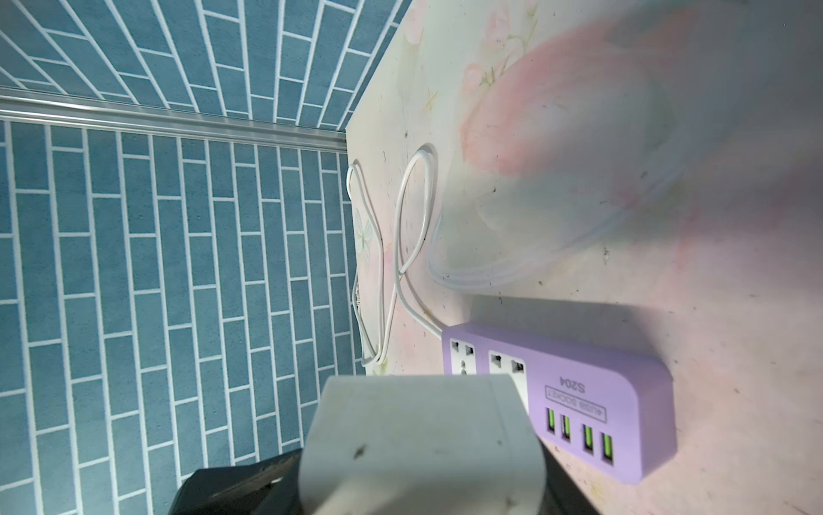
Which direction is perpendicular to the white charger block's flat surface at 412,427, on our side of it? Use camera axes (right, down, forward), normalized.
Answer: x=-0.01, y=-0.85, z=-0.52
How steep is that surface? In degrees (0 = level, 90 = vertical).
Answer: 78°
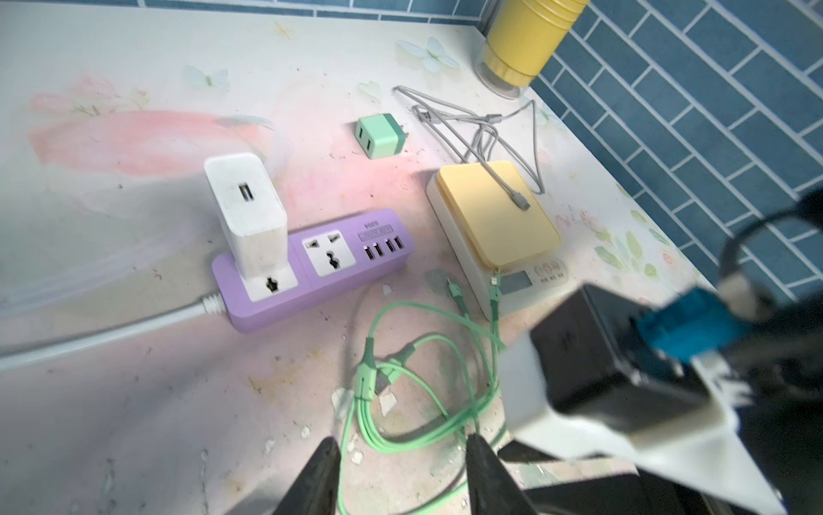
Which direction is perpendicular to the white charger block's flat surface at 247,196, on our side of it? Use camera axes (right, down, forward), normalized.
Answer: x=0.36, y=-0.46, z=-0.81
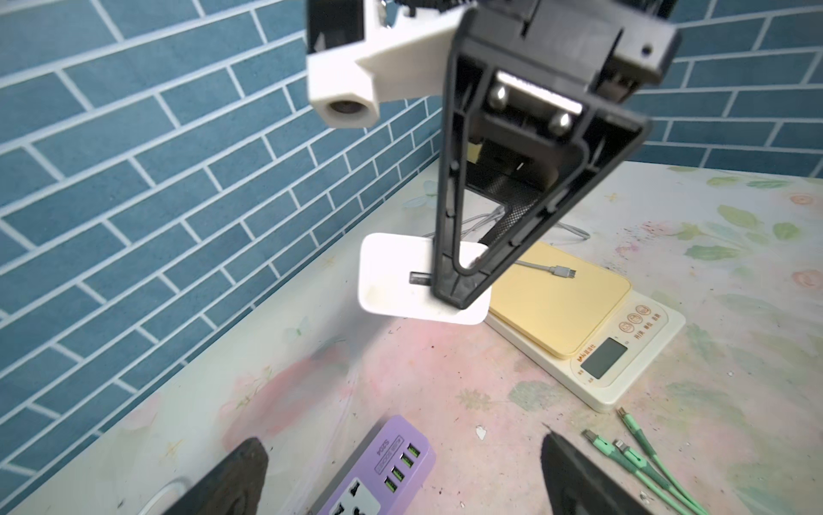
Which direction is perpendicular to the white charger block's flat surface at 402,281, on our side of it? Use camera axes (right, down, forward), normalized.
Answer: x=0.03, y=0.09, z=-1.00
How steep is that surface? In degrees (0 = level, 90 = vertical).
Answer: 56°
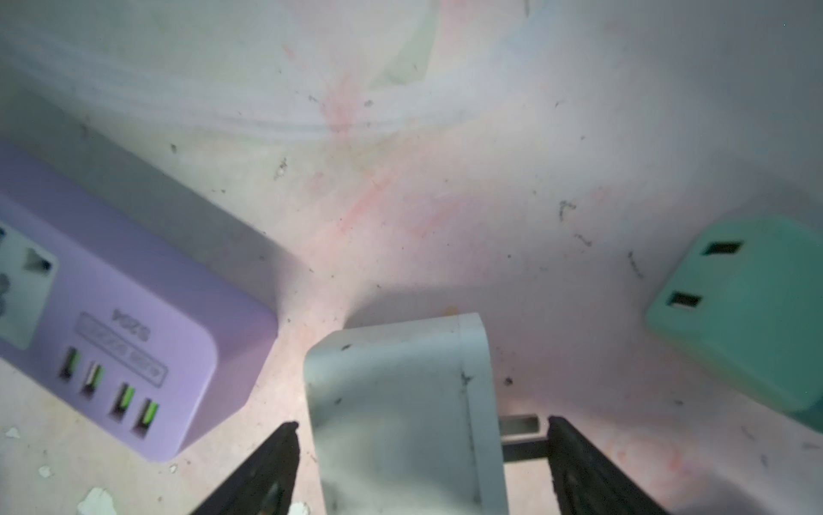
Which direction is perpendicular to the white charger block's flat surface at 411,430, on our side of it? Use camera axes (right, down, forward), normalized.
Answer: x=-0.15, y=0.00, z=-0.99
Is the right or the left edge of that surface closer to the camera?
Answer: right
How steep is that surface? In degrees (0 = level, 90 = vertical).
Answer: 3°
